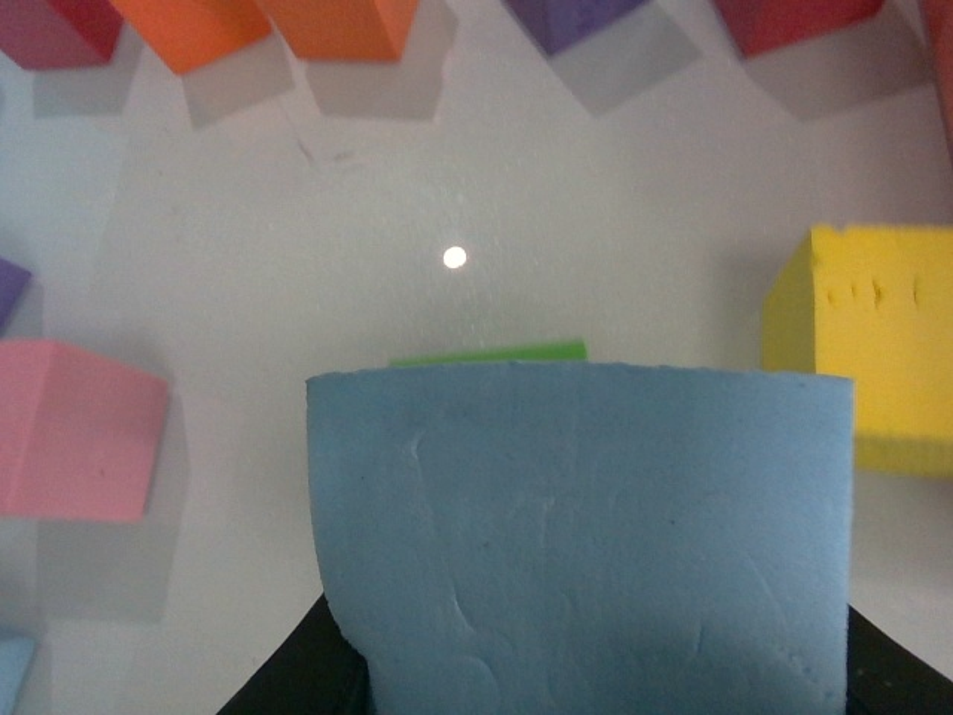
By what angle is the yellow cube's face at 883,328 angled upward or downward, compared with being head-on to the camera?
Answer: upward by 21 degrees
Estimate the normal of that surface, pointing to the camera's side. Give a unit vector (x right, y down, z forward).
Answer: x=-0.20, y=-0.29, z=-0.94
